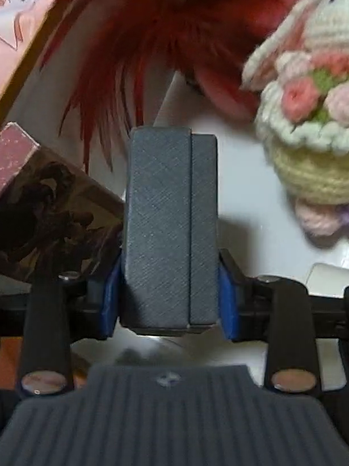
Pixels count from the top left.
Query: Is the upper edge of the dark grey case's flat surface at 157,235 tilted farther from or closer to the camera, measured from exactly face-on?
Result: Farther from the camera.
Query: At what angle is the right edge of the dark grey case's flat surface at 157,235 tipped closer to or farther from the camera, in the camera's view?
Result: 3° closer to the camera.
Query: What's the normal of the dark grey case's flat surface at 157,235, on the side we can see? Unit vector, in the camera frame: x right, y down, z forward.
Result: (-0.01, -0.27, -0.96)
